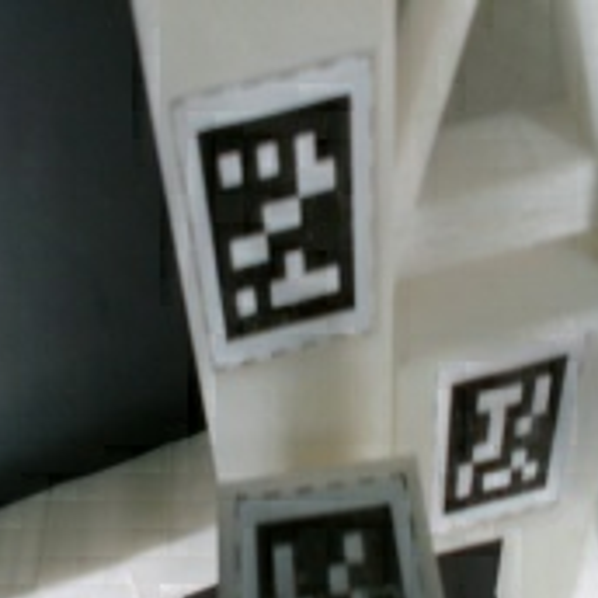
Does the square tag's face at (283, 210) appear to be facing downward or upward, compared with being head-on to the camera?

Down

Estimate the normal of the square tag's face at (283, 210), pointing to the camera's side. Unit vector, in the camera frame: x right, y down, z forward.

x=0.07, y=0.61, z=-0.79

